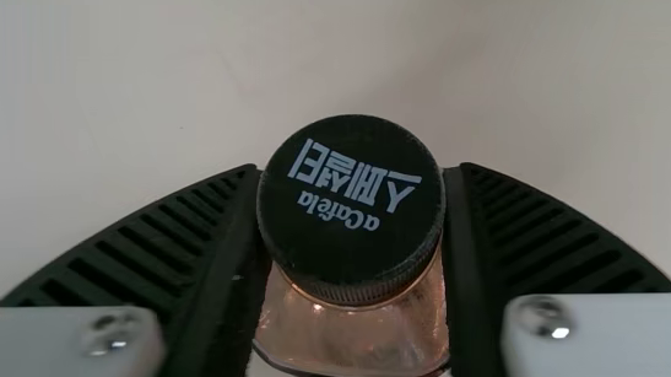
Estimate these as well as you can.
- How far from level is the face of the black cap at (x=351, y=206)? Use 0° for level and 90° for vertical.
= 4°.
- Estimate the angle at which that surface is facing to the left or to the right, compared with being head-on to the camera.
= 5° left.
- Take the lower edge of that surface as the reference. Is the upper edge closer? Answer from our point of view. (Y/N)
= N
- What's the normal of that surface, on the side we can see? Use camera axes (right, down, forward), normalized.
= [-0.10, -0.44, -0.89]
